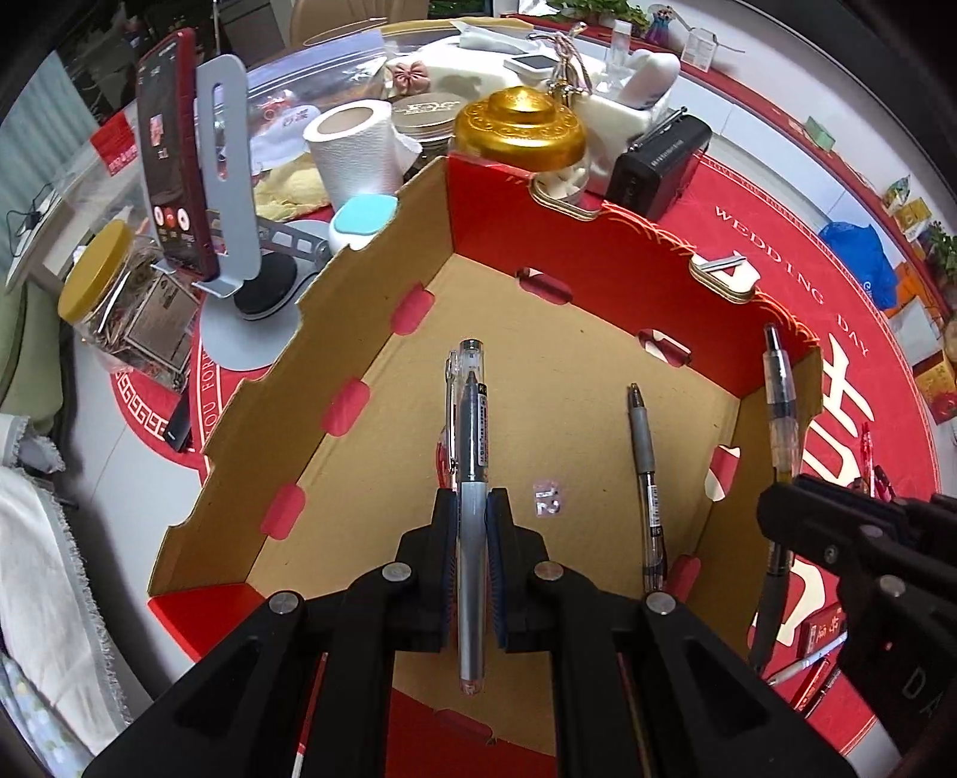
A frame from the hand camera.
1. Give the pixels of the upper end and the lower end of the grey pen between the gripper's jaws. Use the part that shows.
column 472, row 339 and column 472, row 695
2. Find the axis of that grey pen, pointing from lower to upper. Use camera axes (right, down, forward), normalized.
x=-0.01, y=-0.93, z=0.37
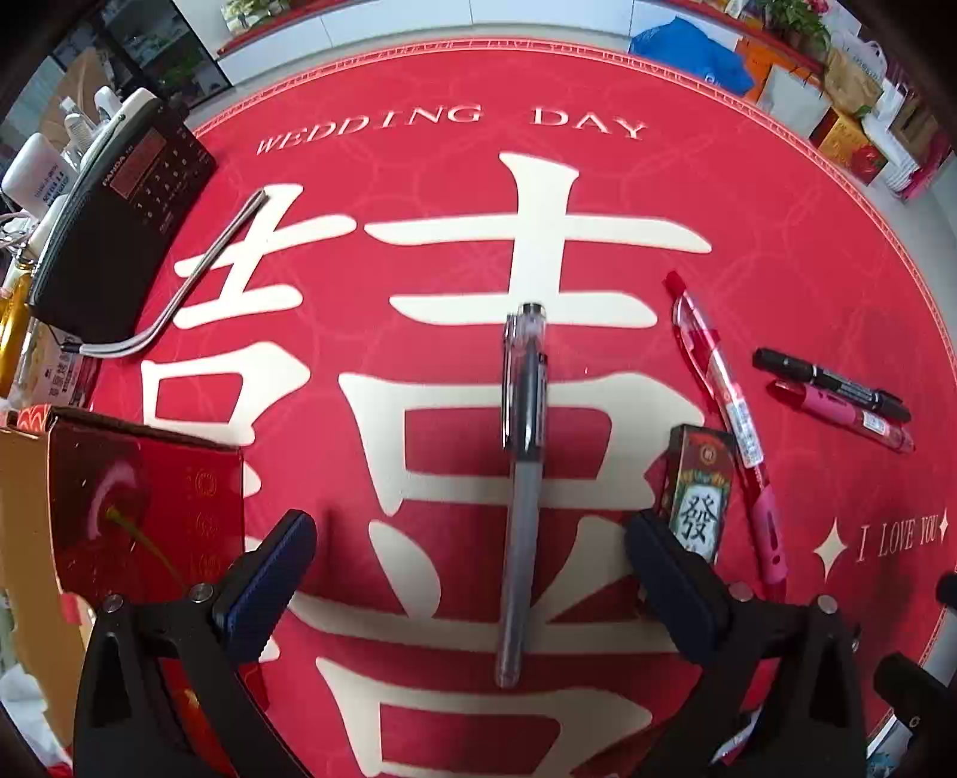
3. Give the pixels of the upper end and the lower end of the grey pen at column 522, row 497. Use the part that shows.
column 525, row 303 and column 508, row 688
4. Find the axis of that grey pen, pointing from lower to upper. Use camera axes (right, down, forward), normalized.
x=0.04, y=-0.98, z=0.21
